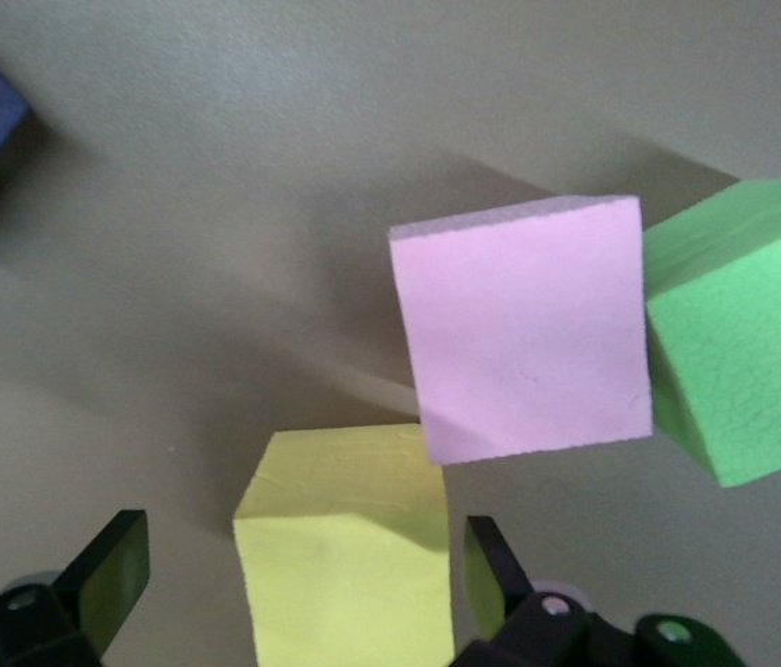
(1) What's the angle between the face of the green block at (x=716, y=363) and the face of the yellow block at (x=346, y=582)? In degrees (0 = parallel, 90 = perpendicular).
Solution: 2 degrees
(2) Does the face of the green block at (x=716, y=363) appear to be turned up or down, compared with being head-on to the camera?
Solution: down
